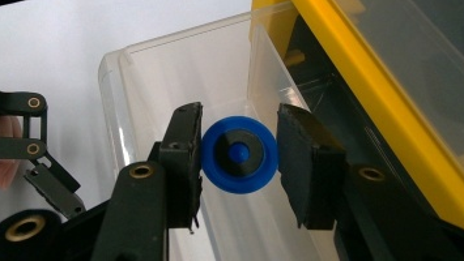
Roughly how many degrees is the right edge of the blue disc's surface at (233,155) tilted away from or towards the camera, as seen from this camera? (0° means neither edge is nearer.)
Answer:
Away from the camera by 3°
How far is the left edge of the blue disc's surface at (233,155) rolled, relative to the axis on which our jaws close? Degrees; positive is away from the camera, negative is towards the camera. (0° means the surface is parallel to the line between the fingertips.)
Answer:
1
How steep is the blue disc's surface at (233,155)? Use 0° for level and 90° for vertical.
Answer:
8°
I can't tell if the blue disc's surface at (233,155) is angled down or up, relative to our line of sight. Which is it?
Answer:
Up
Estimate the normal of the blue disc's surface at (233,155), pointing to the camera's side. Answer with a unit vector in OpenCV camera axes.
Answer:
[0.05, -0.27, -0.96]
